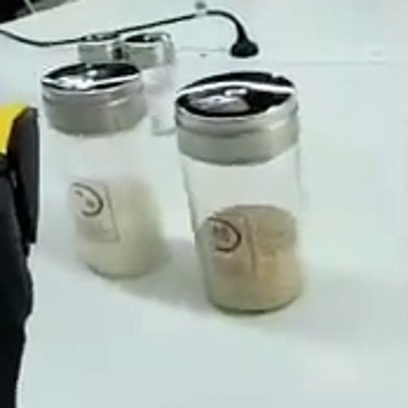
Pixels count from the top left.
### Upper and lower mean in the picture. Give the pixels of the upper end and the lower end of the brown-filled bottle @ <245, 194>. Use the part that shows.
<232, 73> and <259, 312>

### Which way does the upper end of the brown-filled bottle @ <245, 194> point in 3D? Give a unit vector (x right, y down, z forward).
[-0.11, -0.84, -0.54]

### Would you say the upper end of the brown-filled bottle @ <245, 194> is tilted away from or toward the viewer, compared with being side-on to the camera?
toward

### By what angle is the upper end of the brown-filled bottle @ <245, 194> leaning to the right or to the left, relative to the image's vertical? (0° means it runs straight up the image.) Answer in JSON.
{"direction": "left", "degrees": 7}

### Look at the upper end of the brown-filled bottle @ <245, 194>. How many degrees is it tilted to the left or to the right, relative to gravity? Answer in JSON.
{"direction": "none", "degrees": 0}

